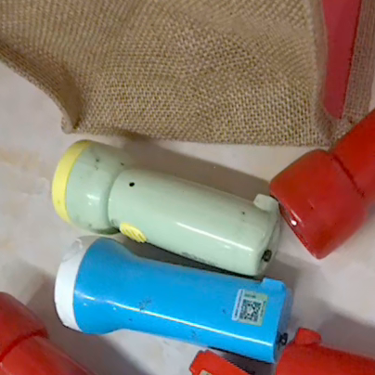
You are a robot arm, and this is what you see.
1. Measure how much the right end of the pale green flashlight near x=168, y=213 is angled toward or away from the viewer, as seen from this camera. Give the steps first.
Ends: right x=273, y=250; left x=55, y=172
Axis, left to right (right, down, forward): (0.88, 0.27, -0.39)
Result: 25 degrees toward the viewer
